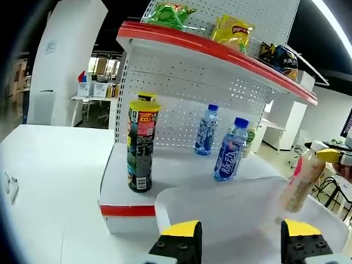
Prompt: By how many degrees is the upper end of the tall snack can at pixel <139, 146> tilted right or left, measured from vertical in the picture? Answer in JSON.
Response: {"direction": "right", "degrees": 2}

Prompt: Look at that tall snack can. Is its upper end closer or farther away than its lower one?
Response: closer

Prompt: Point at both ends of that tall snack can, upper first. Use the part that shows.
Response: <144, 100> and <140, 191>

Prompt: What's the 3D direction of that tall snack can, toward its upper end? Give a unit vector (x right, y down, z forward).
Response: [0.16, -0.92, -0.35]

